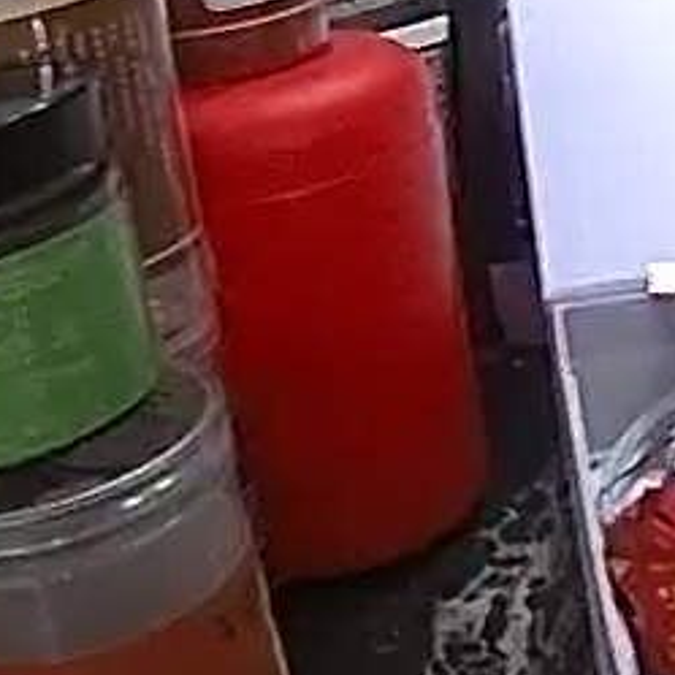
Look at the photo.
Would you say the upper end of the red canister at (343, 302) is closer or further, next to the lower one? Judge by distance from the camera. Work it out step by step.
Ends: upper (309, 37); lower (385, 567)
Axis, lower to upper (right, down, forward): [-0.15, -0.93, -0.33]
Result: closer
